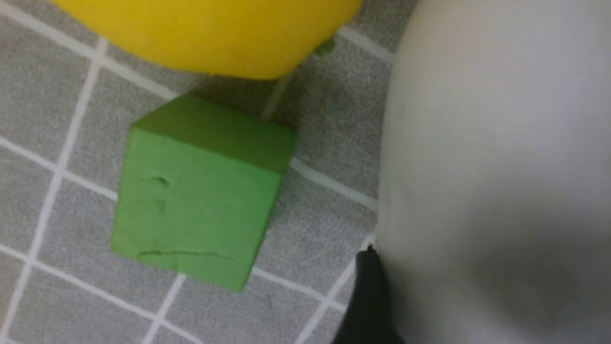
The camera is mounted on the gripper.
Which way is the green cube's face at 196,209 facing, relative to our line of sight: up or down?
Down.
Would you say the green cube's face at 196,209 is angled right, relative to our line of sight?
No.
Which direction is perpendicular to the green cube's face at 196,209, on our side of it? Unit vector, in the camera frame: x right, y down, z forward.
x=-0.08, y=0.36, z=-0.93
